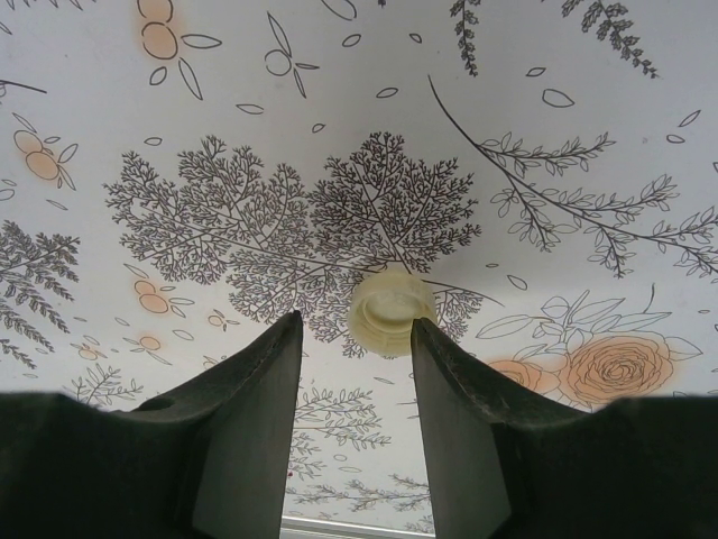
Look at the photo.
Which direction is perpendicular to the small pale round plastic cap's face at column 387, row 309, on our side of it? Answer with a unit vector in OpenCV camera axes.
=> x=-0.13, y=0.56, z=-0.82
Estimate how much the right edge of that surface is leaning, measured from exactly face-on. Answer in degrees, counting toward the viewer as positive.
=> 6
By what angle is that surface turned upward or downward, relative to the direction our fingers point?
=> up by 16 degrees
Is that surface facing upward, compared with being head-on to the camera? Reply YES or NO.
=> NO
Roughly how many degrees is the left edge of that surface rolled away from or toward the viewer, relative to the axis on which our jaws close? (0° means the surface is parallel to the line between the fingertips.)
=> away by 7 degrees
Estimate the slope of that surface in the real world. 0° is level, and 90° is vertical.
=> 2 degrees
